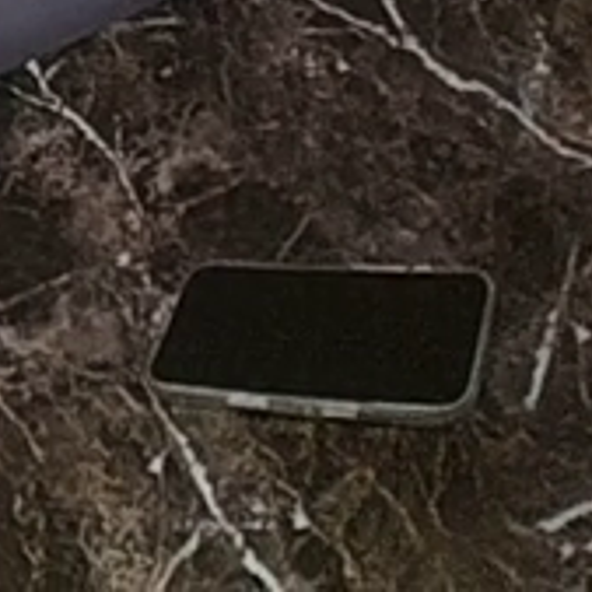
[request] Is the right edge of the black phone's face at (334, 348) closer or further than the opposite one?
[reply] closer
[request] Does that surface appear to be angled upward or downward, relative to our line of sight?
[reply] up
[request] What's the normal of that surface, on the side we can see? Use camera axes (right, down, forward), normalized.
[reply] x=-0.15, y=-0.62, z=-0.77
